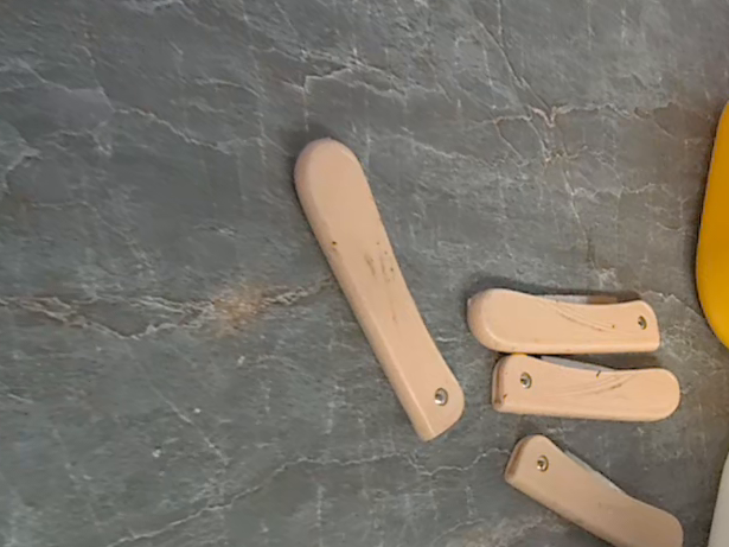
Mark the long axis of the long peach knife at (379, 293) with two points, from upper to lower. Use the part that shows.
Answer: (307, 143) and (445, 432)
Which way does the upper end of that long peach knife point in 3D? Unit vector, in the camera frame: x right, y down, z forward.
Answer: (-0.43, -0.90, -0.09)
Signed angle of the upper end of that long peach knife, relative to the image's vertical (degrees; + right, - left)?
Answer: -26
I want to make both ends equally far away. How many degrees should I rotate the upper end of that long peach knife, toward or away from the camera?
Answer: turn it 7° away from the camera
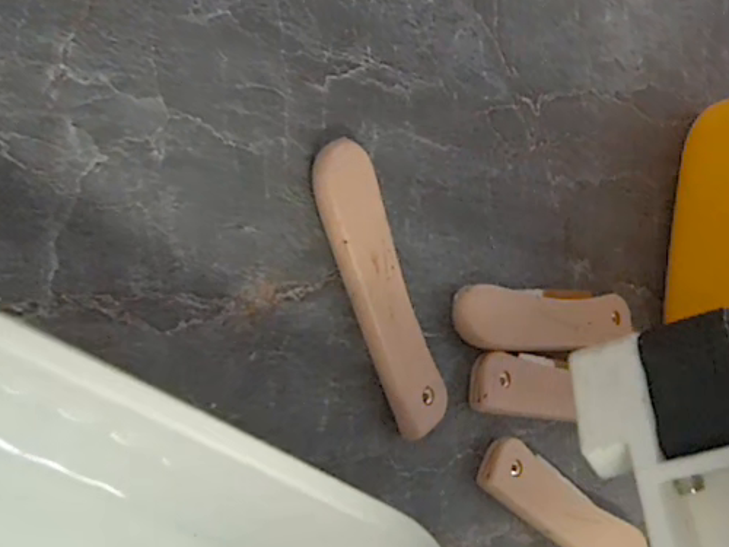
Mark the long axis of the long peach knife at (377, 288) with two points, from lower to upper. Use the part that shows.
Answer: (425, 436) and (330, 142)
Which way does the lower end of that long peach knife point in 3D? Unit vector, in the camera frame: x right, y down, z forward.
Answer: (0.32, 0.92, 0.21)
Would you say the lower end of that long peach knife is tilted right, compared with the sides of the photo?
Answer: yes
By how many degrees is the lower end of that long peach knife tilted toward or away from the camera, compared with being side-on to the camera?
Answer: 13° away
